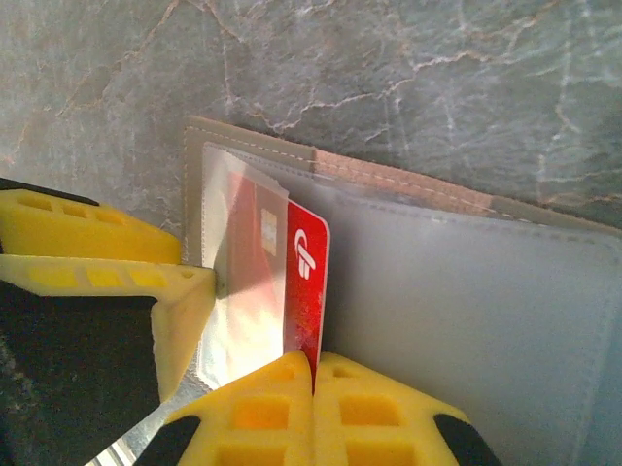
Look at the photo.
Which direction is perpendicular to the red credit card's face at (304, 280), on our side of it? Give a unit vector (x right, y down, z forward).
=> [-0.90, 0.04, -0.44]
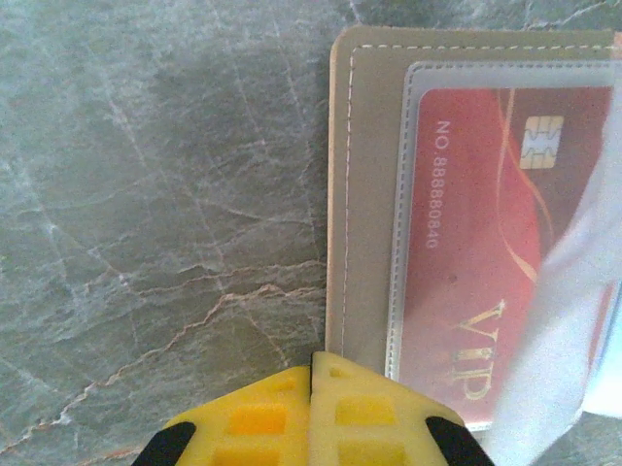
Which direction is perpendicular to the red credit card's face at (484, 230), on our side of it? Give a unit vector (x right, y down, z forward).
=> [0.12, 0.31, -0.94]
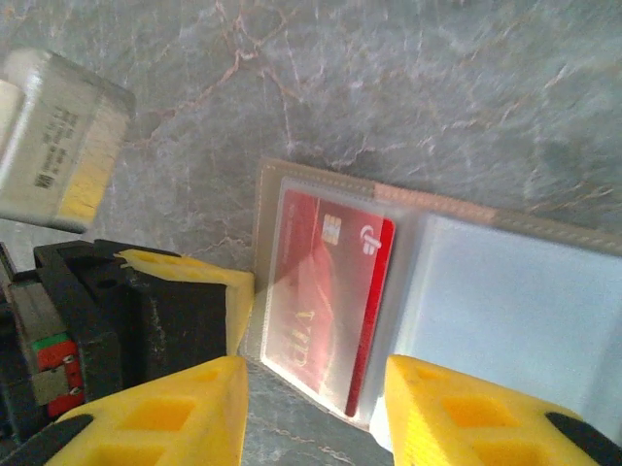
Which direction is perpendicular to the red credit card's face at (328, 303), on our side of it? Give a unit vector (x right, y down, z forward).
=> [-0.60, 0.13, -0.79]
